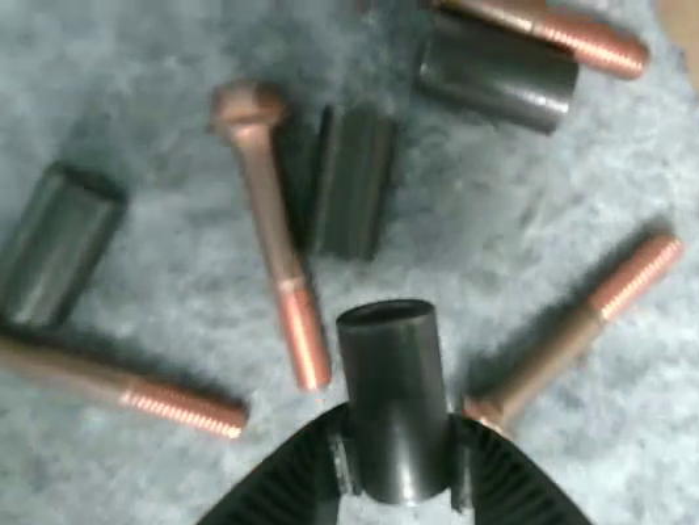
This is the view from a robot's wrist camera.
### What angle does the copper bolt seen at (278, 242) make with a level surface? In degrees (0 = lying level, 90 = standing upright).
4 deg

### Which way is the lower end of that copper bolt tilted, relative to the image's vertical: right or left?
right

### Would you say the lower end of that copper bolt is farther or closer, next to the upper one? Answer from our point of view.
farther

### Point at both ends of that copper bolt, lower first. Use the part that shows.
(315, 389) and (237, 81)

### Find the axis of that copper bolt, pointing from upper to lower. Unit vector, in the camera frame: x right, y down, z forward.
(0.20, 0.96, 0.19)

